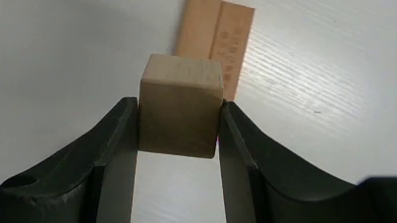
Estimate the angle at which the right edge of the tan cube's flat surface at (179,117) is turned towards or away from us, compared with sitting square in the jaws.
4 deg towards us
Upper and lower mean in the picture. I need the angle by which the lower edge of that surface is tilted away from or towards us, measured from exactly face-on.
29 deg away from us
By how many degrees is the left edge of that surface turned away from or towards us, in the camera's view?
5 deg away from us
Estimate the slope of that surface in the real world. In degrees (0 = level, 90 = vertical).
17 deg
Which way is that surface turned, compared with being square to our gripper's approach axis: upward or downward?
upward
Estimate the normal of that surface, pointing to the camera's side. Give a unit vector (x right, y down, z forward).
x=-0.03, y=0.48, z=-0.88
